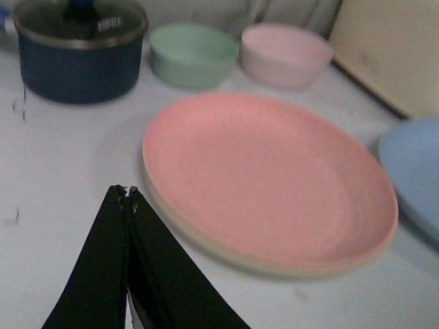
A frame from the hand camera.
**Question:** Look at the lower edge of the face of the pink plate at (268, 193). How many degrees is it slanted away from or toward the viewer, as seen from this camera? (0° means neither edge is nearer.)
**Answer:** toward by 48°

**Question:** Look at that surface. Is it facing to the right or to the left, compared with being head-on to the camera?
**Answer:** right

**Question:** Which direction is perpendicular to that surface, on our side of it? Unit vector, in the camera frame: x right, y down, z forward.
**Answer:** [0.22, -0.74, -0.63]

